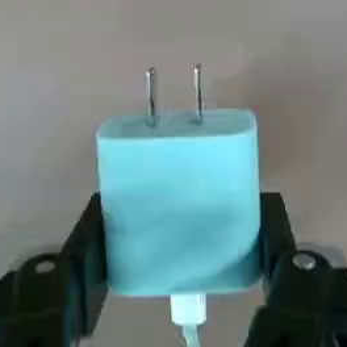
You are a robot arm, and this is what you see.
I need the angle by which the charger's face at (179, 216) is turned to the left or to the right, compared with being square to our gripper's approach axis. To the left by 2°.
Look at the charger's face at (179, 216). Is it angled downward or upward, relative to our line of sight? Downward.
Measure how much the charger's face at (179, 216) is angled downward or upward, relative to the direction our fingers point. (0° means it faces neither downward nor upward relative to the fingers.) Upward by 4°.
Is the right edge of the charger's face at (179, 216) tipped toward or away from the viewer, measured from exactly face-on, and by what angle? Toward the viewer by 7°.
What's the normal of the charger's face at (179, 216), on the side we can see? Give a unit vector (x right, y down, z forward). x=-0.13, y=0.31, z=-0.94
